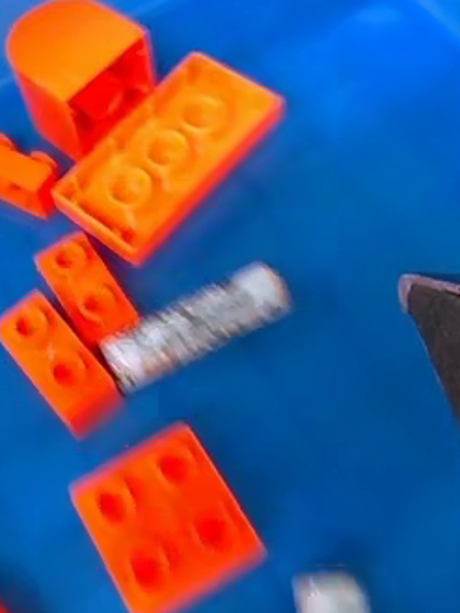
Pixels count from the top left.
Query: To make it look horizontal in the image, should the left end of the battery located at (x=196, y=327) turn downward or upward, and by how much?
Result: Turn it upward by 26 degrees.
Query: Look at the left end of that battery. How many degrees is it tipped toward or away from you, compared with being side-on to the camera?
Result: Toward me by 11 degrees.
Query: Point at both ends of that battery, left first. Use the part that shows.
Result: (x=110, y=369) and (x=284, y=283)
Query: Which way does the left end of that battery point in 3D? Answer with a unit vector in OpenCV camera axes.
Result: (-0.87, 0.43, -0.25)
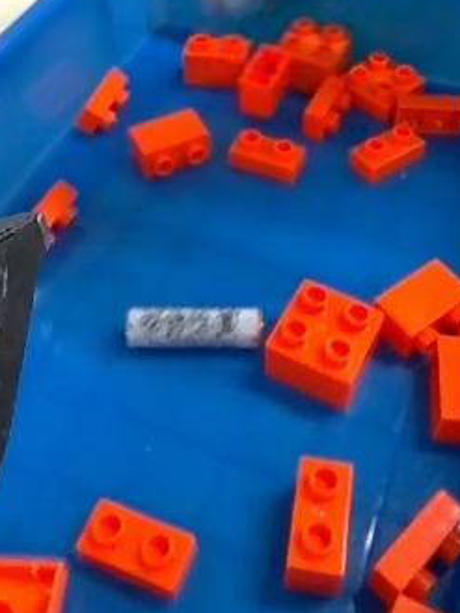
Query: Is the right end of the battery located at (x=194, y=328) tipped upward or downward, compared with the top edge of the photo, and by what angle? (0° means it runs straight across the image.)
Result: Downward by 1 degree.
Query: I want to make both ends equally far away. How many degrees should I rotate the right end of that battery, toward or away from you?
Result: Turn it away from me by 8 degrees.
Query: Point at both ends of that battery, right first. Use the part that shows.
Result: (x=263, y=329) and (x=125, y=327)
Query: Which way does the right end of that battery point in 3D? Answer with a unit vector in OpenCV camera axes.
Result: (1.00, 0.01, -0.09)
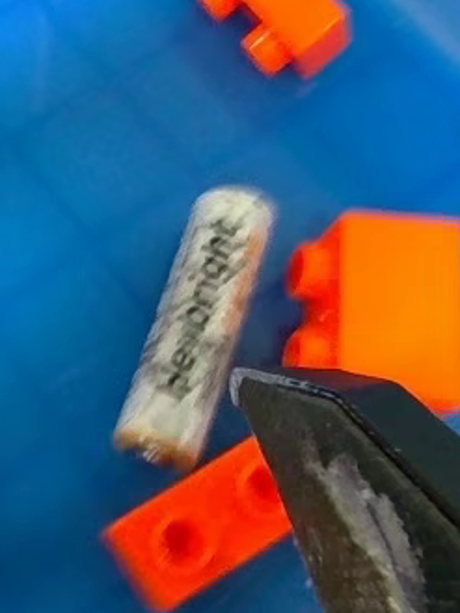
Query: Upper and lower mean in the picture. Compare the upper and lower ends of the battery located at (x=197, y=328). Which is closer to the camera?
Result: The lower end.
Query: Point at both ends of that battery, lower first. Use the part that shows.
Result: (x=156, y=462) and (x=239, y=186)
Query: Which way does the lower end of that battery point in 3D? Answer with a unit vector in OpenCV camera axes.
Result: (-0.22, 0.87, -0.44)
